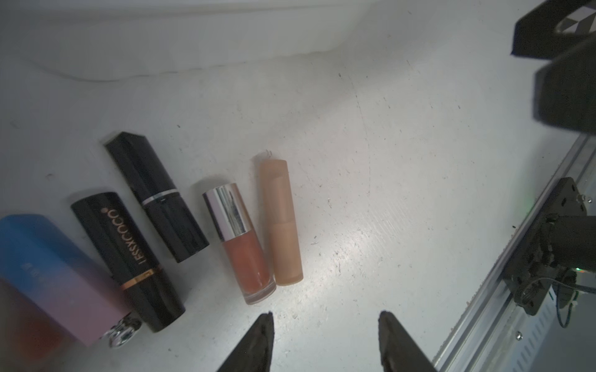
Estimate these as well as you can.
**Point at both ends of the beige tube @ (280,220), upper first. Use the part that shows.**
(271,159) and (291,284)

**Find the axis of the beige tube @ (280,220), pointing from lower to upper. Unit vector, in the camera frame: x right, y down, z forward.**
(-0.16, -0.98, 0.12)

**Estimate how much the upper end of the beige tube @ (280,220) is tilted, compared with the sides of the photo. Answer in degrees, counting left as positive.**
9

